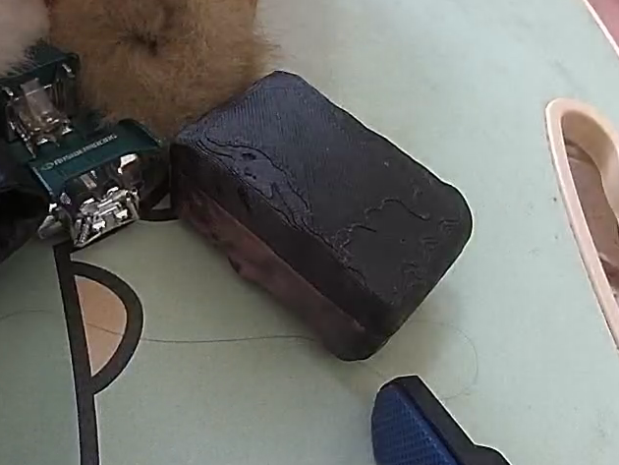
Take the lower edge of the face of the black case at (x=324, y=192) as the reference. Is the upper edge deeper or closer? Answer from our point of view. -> deeper
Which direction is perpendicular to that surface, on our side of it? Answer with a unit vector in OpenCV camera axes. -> (0.26, -0.56, -0.79)
